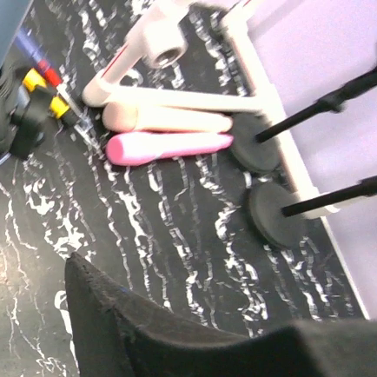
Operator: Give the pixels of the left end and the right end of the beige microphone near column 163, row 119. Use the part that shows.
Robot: column 102, row 115 and column 231, row 124
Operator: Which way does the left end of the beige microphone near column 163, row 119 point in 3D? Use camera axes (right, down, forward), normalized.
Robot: x=-0.63, y=0.03, z=-0.78
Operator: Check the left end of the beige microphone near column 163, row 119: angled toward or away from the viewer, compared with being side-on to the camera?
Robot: toward
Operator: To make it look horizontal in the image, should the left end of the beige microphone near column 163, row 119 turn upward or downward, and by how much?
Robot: turn it down by 4°
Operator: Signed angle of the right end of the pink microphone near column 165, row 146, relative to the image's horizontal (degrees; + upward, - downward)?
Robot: 4
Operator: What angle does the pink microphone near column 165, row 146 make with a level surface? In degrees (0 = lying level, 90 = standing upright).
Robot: 4°
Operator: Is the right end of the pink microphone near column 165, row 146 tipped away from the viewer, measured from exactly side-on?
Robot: yes
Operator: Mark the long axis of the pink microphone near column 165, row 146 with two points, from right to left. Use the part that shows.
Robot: column 232, row 141 and column 106, row 150
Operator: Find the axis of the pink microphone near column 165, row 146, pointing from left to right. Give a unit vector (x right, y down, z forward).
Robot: x=0.59, y=-0.09, z=0.80
